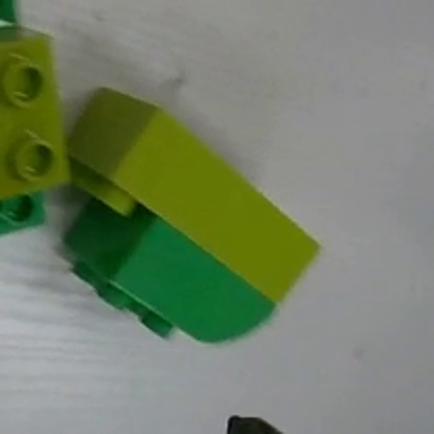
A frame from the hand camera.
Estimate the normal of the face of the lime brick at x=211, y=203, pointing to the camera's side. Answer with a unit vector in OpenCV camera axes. (0.54, 0.25, -0.80)
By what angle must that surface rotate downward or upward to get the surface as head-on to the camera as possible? Turn it up by 17 degrees
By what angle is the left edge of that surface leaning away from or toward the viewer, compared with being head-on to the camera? Toward by 34 degrees
